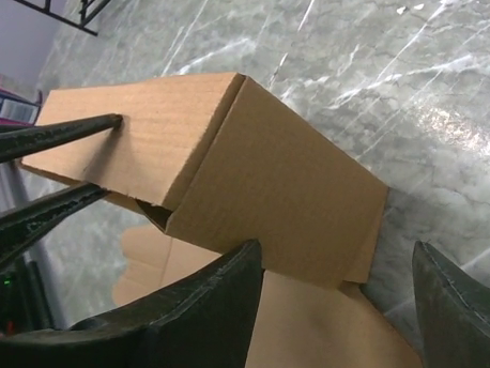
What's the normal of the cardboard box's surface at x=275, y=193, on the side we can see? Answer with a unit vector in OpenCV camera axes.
(0.55, 0.25, -0.80)
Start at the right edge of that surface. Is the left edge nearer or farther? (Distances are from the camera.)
nearer
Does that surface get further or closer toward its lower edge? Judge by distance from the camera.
further
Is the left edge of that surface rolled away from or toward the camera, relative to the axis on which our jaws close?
toward
